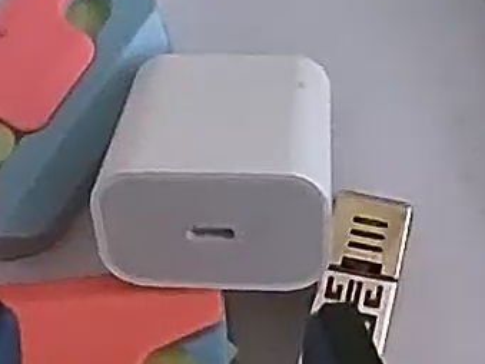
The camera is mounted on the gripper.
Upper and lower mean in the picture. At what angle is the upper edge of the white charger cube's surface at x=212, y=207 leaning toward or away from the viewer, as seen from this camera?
toward the viewer by 37 deg
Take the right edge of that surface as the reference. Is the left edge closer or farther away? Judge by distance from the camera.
farther away
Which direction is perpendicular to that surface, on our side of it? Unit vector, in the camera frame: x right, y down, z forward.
x=-0.09, y=0.57, z=-0.82
